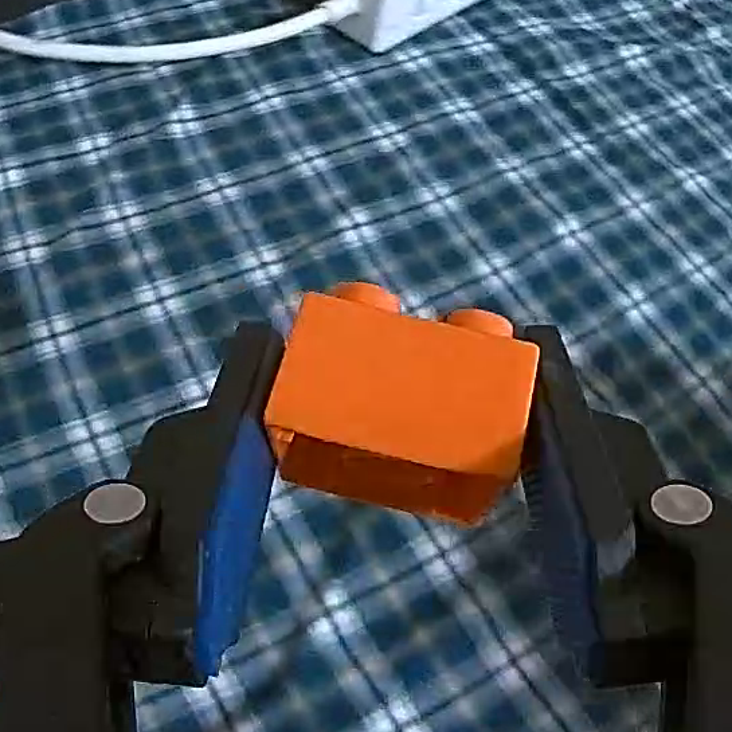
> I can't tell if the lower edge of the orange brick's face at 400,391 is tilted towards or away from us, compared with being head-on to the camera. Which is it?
Towards
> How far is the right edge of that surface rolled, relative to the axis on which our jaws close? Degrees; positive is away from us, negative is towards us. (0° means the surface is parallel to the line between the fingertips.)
6
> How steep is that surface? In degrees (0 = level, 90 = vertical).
13°
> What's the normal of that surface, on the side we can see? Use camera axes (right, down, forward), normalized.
x=0.08, y=-0.32, z=-0.94
